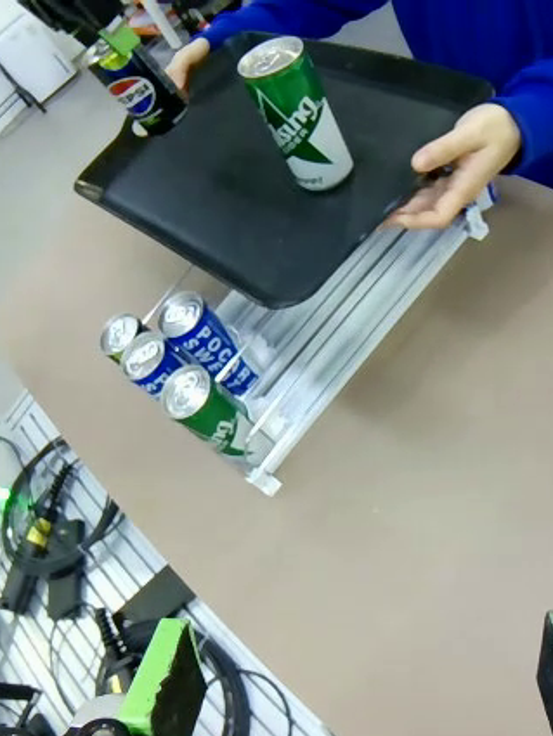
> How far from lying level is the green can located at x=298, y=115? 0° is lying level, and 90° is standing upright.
84 deg.
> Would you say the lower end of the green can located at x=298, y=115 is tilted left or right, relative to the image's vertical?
Right.
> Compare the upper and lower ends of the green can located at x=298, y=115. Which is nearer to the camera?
Upper.
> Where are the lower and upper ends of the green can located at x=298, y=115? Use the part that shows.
x=327, y=190 and x=269, y=40
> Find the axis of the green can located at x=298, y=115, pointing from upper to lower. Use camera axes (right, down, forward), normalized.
x=0.35, y=0.54, z=0.76
